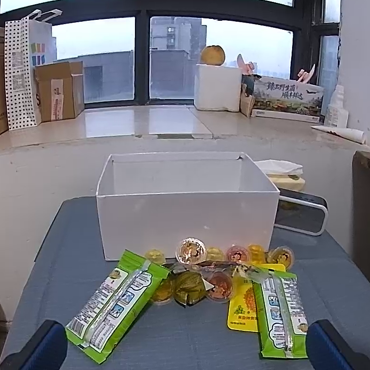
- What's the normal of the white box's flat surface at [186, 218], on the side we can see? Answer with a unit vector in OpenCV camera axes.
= (0.12, 0.41, -0.91)
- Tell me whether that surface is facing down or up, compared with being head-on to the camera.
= Down.
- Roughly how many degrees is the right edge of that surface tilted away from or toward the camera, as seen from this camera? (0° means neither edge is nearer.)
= 8° away from the camera.
